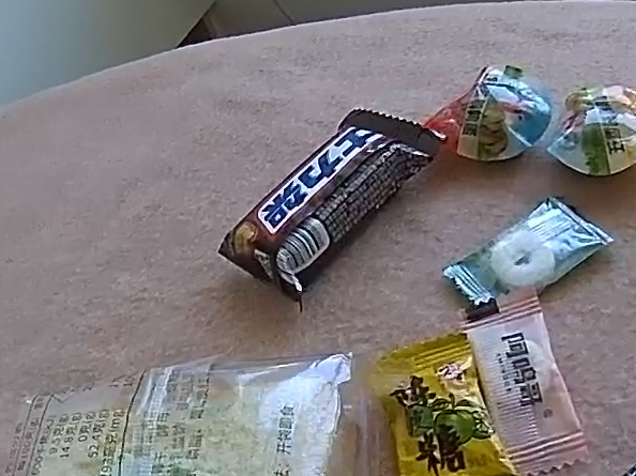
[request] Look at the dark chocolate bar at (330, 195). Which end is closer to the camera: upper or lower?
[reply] The lower end.
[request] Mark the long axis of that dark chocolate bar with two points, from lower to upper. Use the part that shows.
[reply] (247, 281) and (415, 111)
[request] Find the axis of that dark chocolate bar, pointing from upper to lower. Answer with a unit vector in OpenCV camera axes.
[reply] x=-0.63, y=0.66, z=-0.41
